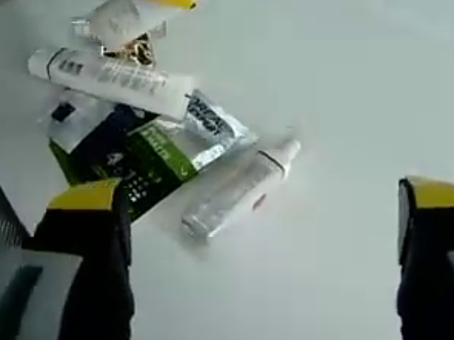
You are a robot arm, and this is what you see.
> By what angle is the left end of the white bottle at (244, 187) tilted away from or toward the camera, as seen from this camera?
toward the camera by 25 degrees
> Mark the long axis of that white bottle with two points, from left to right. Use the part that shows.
(189, 232) and (297, 140)
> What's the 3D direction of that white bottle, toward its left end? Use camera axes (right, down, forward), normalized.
[-0.72, 0.58, -0.39]
